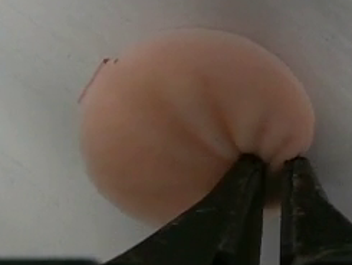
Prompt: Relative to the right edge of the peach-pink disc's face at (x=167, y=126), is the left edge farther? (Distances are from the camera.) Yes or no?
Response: yes

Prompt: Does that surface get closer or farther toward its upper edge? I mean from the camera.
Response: closer

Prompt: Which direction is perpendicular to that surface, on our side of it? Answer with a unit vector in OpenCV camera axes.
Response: [-0.20, 0.37, -0.91]

